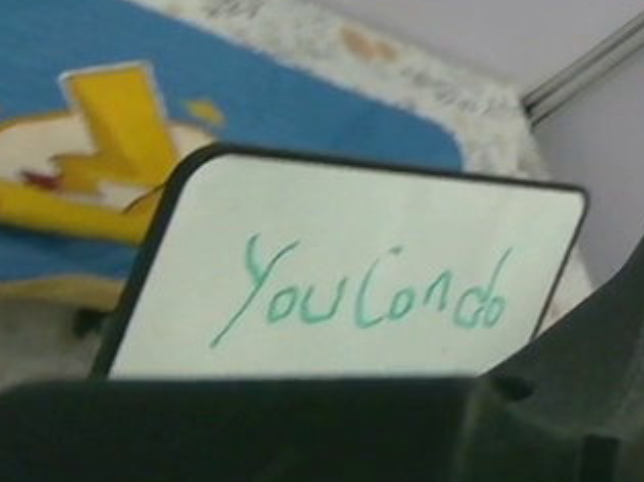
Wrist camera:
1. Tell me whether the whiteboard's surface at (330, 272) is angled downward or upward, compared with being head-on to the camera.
downward
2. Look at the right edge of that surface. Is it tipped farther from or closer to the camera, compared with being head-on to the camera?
farther from the camera
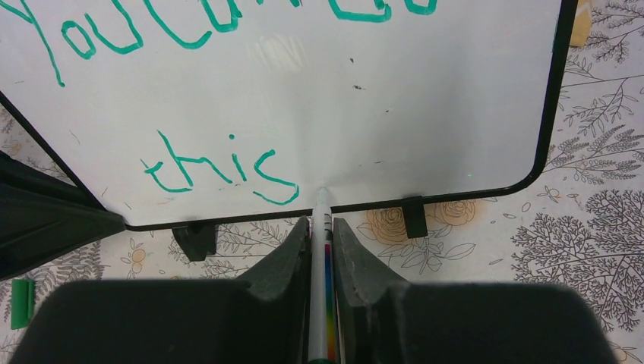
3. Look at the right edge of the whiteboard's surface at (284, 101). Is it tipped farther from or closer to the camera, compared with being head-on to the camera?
closer to the camera
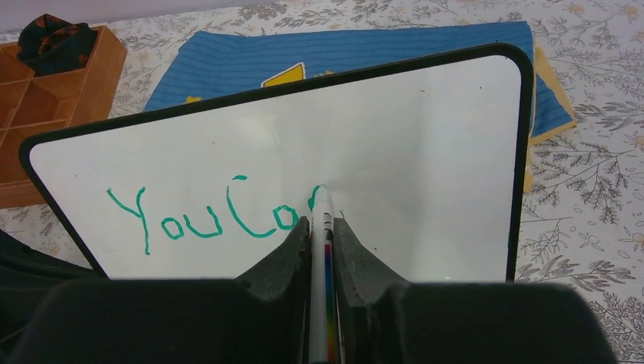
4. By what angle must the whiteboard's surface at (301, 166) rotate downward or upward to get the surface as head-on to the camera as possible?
turn it 25° upward
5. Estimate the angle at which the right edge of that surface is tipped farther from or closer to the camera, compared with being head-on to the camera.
7° closer to the camera
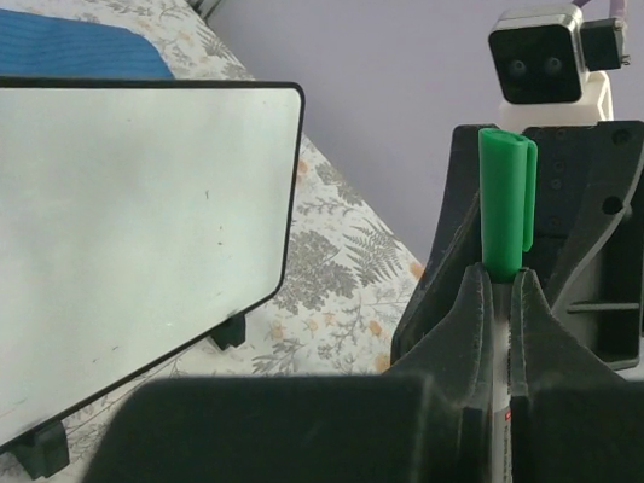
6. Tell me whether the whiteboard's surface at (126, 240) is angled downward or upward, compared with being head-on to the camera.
downward
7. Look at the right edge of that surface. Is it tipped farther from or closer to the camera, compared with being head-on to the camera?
farther from the camera
